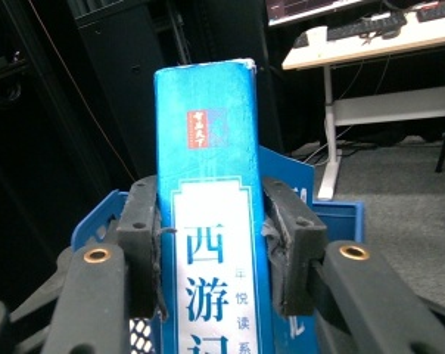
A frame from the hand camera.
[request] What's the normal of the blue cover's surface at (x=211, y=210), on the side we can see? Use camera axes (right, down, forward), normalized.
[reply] x=0.01, y=-0.17, z=-0.98
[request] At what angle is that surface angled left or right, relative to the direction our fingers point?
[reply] 8 deg left
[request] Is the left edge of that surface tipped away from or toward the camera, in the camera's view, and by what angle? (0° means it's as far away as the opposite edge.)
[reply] 1 deg away
